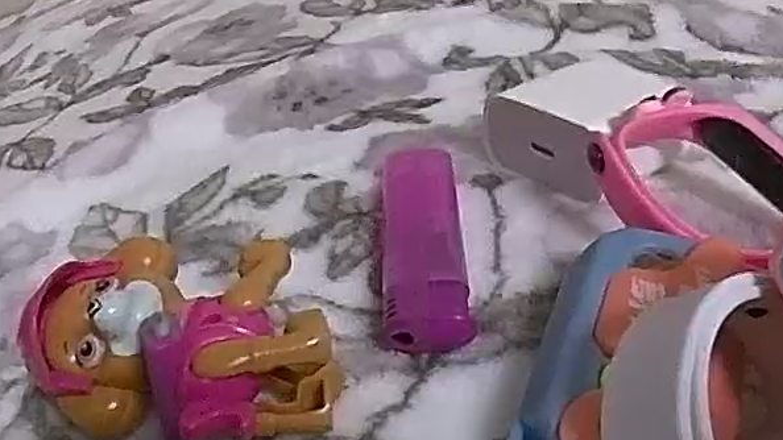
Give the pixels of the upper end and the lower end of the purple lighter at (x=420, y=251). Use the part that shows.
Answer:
(x=413, y=146) and (x=428, y=356)
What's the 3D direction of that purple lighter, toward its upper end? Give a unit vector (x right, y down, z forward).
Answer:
x=-0.03, y=-0.58, z=0.82
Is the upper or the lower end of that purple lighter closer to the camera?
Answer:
Lower.
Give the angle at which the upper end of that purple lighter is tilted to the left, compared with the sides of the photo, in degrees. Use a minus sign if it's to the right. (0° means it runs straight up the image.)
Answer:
4
